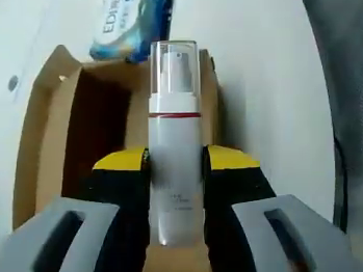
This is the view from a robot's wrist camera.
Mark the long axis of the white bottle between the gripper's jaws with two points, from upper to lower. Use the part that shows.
<173, 41> and <177, 245>
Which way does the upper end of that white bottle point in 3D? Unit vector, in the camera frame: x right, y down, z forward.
[-0.03, -1.00, -0.04]
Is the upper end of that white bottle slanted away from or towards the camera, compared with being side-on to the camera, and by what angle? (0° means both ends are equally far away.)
6° towards.
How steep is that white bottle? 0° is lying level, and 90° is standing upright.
11°.
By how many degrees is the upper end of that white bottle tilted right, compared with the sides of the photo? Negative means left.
-1
